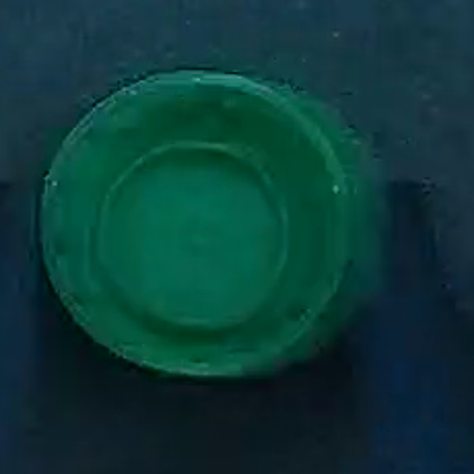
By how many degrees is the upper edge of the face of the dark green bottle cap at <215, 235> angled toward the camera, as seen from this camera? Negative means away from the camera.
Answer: 0
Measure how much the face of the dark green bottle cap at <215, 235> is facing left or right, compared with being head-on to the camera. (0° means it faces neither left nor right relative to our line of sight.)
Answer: 0°.
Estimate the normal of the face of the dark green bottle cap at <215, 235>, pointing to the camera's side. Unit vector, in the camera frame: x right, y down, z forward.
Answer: (0.01, 0.01, -1.00)
